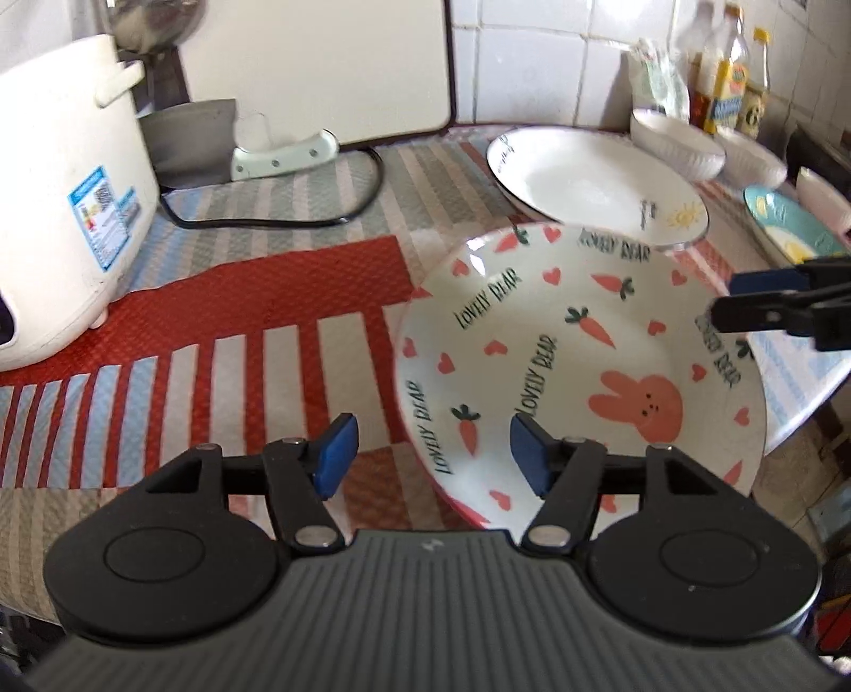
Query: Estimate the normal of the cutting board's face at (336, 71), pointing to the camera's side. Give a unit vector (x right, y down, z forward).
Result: [0.25, 0.69, -0.68]
